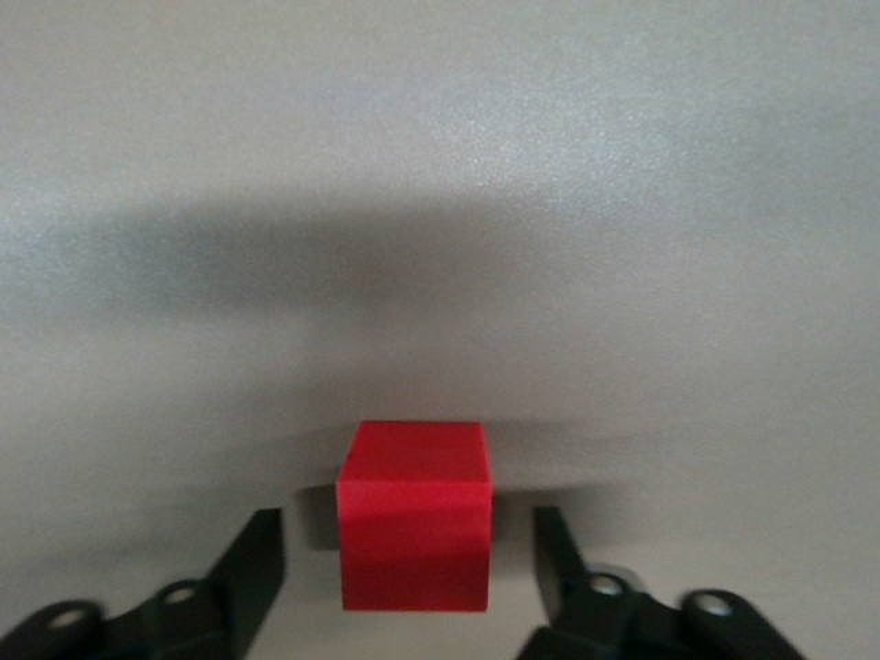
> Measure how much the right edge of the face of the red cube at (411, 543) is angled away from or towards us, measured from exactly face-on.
towards by 4°
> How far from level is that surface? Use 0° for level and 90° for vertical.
1°
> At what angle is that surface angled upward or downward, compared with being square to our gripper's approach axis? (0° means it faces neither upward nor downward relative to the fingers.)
down by 6°
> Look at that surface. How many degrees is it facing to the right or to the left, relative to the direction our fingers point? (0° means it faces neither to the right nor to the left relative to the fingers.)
left by 1°
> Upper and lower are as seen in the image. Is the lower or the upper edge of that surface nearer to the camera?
upper
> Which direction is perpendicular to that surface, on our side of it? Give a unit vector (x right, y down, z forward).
x=-0.01, y=0.21, z=-0.98
